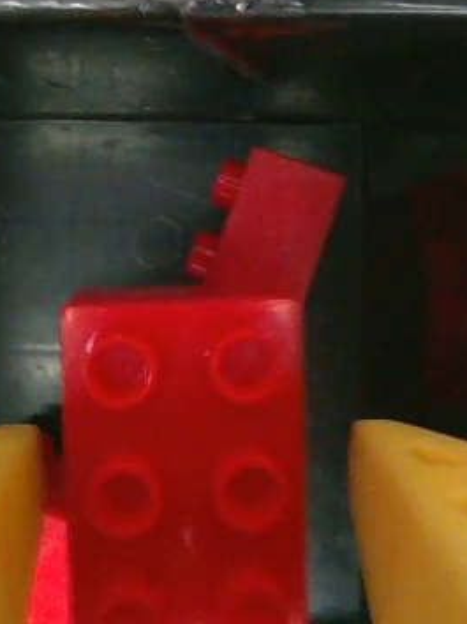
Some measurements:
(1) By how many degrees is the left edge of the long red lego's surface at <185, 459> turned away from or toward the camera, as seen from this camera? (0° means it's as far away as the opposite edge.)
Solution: 2° toward the camera
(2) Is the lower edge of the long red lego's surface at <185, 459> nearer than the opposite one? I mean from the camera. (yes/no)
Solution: no
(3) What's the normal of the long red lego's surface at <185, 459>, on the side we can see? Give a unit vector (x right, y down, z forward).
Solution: (0.09, 0.16, -0.98)
